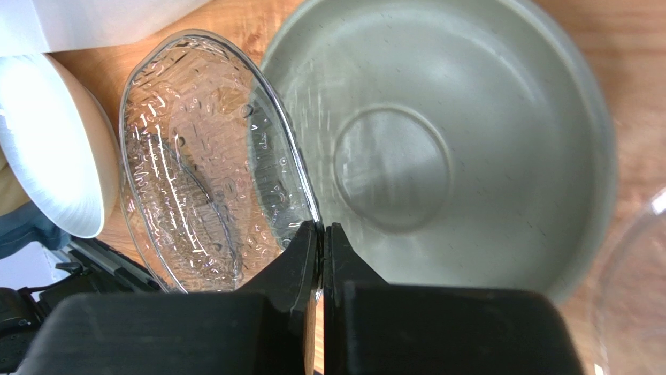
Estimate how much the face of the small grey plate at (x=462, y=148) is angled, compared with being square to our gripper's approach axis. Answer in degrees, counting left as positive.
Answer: 40
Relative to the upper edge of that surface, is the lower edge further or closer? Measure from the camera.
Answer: Further
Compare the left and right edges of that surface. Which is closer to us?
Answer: Right
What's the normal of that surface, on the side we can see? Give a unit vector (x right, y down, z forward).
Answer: [-0.58, 0.30, -0.76]
